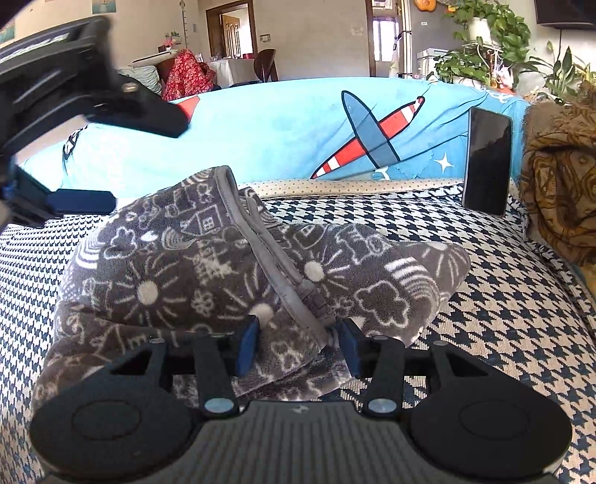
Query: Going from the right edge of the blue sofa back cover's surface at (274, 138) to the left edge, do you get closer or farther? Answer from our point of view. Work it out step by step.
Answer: Normal (right, down, forward): x=-0.14, y=0.29, z=-0.95
Result: farther
